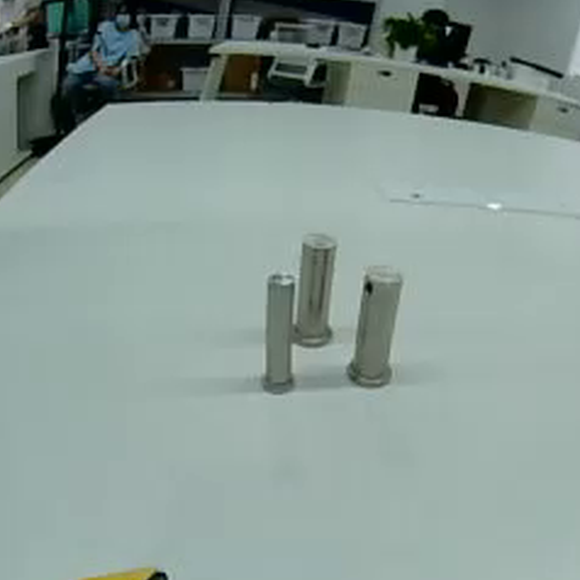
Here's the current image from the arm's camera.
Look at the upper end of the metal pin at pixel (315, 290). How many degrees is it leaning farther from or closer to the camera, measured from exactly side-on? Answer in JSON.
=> {"direction": "closer", "degrees": 29}
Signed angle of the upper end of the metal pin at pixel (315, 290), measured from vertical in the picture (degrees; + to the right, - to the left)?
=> 5
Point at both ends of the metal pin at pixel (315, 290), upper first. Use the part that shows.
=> (320, 234) and (310, 346)
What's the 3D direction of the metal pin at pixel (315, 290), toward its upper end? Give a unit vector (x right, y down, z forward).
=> (0.04, -0.88, -0.48)
